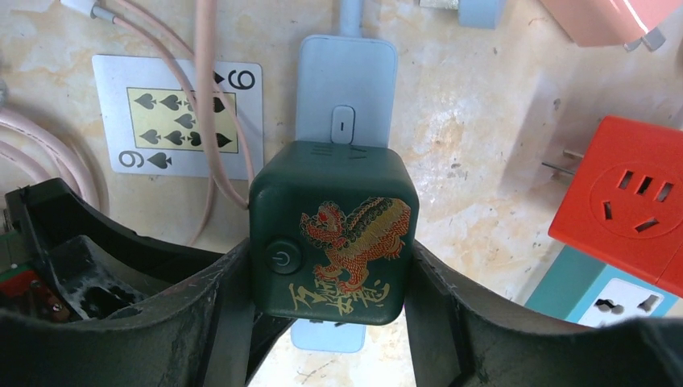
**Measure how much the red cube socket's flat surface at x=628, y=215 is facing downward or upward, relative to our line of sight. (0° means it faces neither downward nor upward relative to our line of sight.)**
6 degrees down

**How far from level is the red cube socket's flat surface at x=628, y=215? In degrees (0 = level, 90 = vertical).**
48 degrees

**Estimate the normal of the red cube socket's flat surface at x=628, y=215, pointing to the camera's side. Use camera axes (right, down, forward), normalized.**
(-0.74, 0.05, -0.67)

